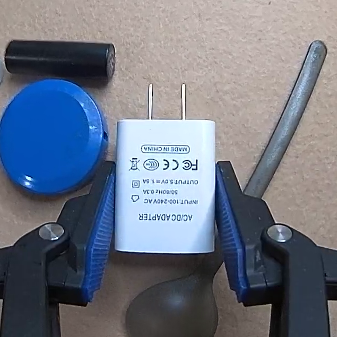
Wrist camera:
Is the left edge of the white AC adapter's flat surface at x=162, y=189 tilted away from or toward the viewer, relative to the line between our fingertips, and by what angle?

away by 4 degrees

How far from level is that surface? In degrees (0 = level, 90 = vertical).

4 degrees

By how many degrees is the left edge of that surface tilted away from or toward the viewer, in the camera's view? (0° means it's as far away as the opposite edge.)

away by 4 degrees

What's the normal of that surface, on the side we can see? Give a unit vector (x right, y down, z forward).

[-0.05, -0.05, -1.00]

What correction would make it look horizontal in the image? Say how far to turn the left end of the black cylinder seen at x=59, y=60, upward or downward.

turn it down by 4 degrees

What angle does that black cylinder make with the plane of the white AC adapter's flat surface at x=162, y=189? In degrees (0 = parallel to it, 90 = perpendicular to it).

2 degrees

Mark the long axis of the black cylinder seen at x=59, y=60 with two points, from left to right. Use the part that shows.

x=4, y=56 and x=115, y=63

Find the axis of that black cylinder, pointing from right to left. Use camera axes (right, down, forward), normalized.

[-1.00, -0.09, 0.02]

